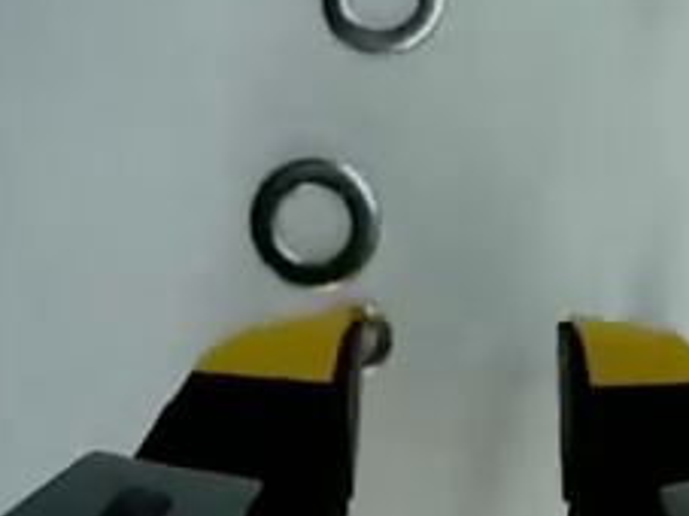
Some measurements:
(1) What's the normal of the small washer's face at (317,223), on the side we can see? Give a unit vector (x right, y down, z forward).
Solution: (-0.15, 0.04, -0.99)
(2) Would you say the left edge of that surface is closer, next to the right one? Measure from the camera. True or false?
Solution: False
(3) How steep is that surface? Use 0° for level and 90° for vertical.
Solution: 1 deg
